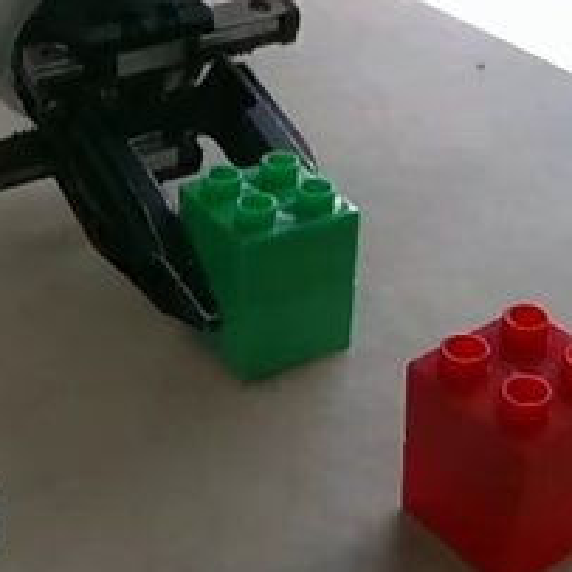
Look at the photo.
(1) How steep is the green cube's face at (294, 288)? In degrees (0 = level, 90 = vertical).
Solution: 88 degrees.
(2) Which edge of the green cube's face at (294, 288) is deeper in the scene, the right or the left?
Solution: Right.
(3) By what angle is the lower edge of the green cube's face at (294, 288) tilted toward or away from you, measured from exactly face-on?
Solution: 31 degrees away.
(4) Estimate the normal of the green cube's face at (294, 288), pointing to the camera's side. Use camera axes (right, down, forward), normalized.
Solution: x=0.41, y=0.47, z=-0.78
